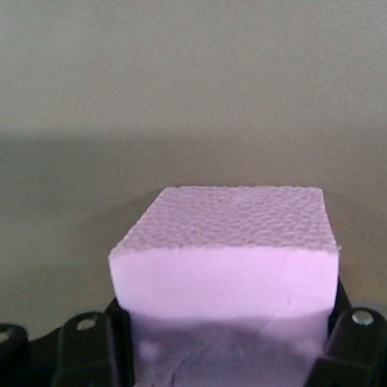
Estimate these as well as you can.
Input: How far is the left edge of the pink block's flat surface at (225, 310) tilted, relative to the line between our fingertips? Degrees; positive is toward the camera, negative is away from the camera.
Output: -4
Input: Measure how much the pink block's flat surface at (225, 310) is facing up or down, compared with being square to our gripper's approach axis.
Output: 2° up
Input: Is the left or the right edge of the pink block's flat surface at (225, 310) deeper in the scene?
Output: Left
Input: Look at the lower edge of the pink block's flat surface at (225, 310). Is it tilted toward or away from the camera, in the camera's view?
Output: Away
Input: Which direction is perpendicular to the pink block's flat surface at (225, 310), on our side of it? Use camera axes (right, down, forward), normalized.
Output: (-0.21, 0.26, -0.94)
